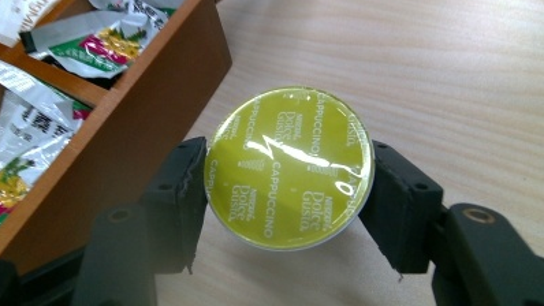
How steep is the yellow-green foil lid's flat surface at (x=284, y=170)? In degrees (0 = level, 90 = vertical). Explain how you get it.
Normal (right, down, forward): x=-0.12, y=-0.28, z=-0.95
Up: x=-0.09, y=-0.39, z=-0.91
Result: 7 degrees

